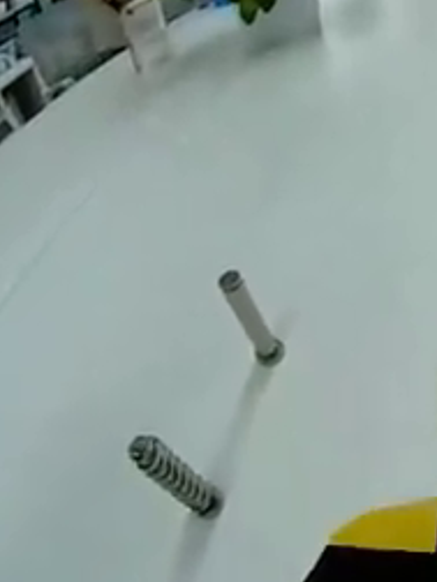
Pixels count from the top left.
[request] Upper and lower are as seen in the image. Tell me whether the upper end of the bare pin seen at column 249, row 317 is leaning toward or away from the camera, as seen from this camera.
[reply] Toward
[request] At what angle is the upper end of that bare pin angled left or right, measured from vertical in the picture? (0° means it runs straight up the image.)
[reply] Left by 30°
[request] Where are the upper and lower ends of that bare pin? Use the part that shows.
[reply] column 224, row 271 and column 276, row 362
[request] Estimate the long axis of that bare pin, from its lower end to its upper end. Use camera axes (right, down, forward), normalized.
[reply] [-0.41, -0.68, -0.61]
